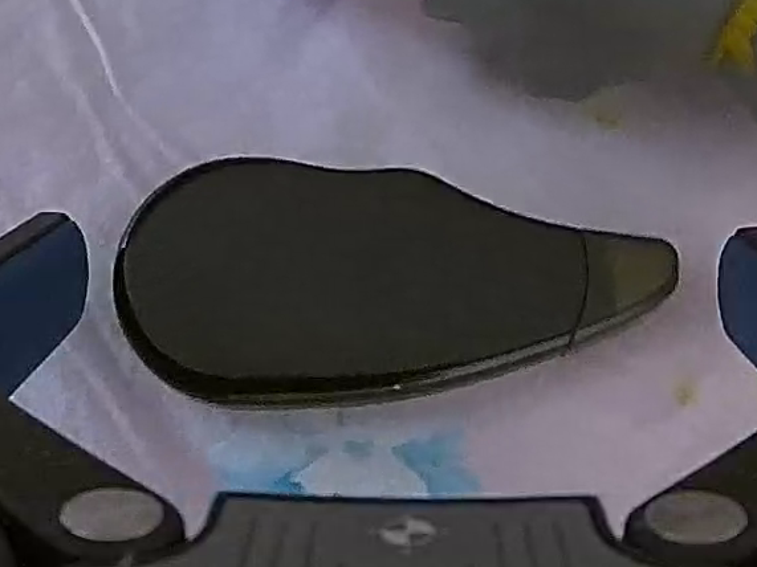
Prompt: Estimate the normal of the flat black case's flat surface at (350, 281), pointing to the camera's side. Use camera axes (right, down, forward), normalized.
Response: [-0.07, -0.37, -0.93]

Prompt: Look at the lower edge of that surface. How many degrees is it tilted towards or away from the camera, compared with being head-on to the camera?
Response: 22° towards

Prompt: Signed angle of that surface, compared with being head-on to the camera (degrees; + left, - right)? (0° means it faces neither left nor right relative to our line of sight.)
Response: 6

